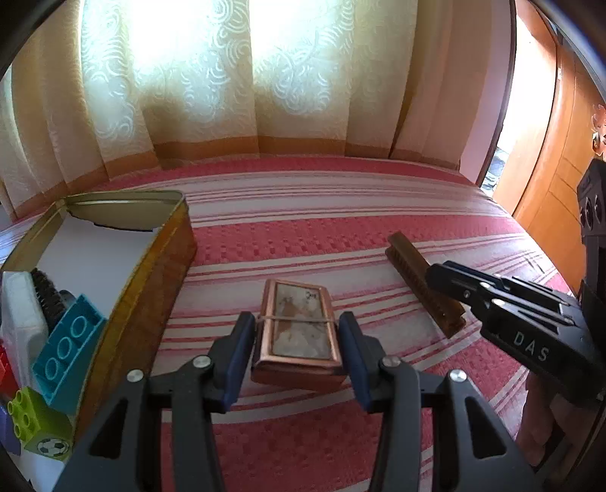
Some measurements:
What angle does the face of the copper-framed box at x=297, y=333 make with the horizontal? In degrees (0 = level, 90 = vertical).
4°
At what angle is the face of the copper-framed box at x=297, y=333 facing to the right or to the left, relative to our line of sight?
To the right by 6°
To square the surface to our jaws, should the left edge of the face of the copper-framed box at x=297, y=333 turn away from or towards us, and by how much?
Turn it away from us by 5°
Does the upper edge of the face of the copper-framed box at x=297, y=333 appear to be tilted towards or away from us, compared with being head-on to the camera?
Away from us
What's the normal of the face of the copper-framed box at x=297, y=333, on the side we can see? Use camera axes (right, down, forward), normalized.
[0.11, -0.78, -0.61]
